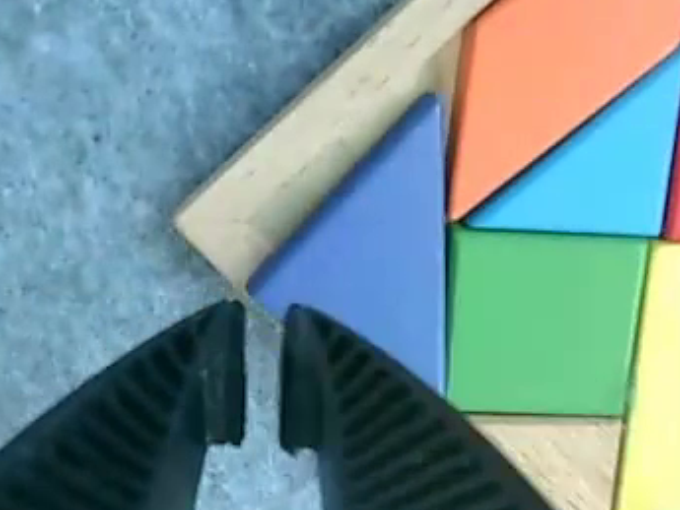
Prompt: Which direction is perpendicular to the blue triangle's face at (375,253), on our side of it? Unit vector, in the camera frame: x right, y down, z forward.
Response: [0.03, 0.31, -0.95]

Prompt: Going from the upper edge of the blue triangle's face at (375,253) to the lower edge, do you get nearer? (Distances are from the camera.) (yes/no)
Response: No.

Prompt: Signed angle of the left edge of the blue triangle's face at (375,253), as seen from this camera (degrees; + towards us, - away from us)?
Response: 4

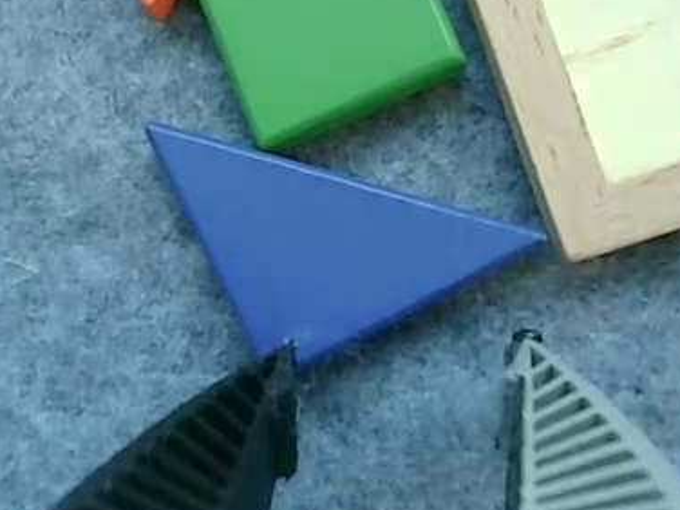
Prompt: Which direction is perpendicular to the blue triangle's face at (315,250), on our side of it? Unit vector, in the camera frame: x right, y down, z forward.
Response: [-0.09, -0.07, -0.99]

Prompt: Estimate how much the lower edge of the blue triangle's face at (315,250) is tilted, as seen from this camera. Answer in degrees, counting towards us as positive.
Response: 4

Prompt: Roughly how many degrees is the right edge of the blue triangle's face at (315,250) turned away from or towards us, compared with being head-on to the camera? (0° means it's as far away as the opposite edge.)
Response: 7° towards.

